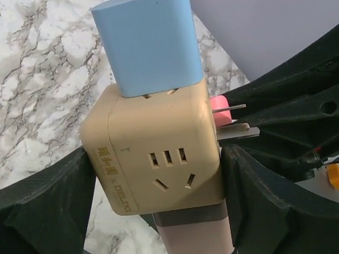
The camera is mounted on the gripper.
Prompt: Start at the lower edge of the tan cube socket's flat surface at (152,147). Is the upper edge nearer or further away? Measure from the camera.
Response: Nearer

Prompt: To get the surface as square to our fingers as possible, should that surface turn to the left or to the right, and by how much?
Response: Turn it to the right by 1°

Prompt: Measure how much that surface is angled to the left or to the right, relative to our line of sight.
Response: To the left by 5°

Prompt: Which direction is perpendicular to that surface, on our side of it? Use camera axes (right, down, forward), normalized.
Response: [-0.03, 0.44, -0.90]

